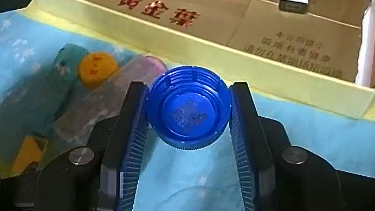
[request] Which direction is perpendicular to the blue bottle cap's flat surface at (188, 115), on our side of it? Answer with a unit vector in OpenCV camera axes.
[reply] (-0.05, -0.22, -0.97)
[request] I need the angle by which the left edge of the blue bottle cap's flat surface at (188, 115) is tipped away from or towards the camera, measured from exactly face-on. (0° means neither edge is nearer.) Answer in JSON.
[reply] {"direction": "away", "degrees": 3}
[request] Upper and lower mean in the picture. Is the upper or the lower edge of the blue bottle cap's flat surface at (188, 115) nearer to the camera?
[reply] the lower edge
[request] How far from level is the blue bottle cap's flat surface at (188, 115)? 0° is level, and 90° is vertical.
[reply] 20°
